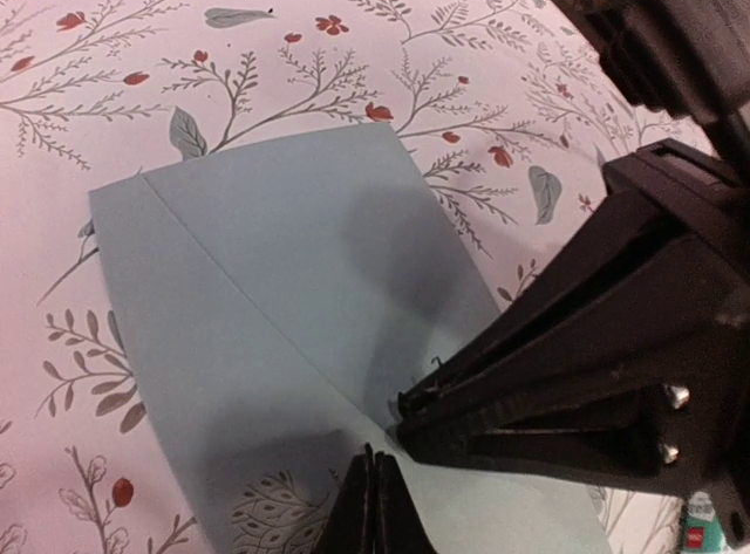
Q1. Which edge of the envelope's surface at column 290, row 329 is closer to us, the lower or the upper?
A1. Lower.

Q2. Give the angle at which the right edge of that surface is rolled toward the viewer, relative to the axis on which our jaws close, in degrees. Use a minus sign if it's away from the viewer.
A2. -18

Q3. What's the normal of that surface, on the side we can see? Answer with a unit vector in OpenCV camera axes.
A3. (0.31, -0.36, -0.88)

